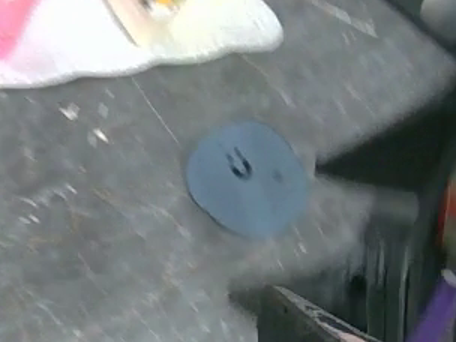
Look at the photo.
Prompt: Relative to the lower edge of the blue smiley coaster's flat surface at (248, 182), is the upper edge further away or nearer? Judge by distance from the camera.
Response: further away

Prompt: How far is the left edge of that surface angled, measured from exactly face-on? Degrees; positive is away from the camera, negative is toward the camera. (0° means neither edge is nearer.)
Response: -29

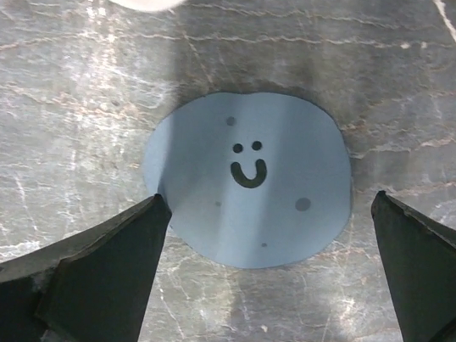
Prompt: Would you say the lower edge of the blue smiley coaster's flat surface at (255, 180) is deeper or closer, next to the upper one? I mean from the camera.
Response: deeper

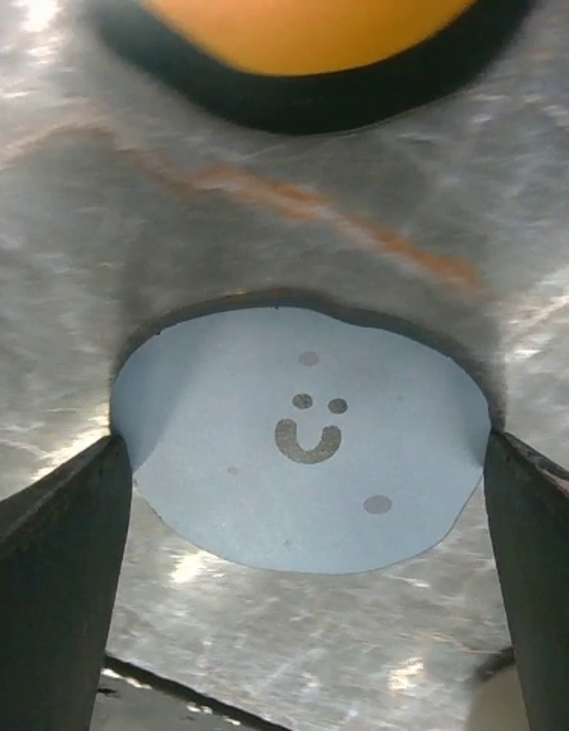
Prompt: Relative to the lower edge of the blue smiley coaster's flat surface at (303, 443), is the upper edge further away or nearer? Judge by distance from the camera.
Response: nearer

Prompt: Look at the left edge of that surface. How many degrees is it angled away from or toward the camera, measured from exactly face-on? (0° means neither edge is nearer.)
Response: 2 degrees away

